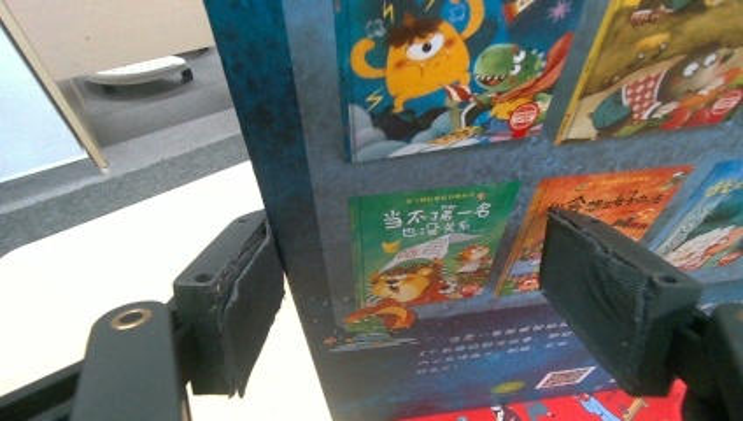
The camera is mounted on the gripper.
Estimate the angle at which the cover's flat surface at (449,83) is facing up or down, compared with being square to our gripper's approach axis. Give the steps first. Normal (right, down, forward): (0.13, 0.66, -0.74)
Fingers: (0.00, -0.32, 0.95)
Result: down by 23°
